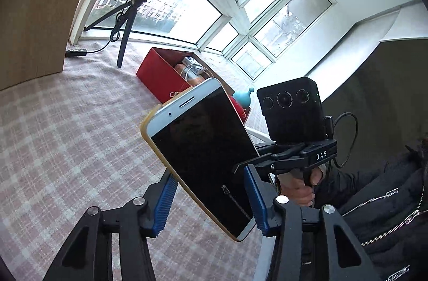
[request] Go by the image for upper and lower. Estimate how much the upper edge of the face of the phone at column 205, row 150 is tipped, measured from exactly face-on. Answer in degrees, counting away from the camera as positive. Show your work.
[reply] Normal (right, down, forward): (0.59, 0.01, -0.81)
Result: -4
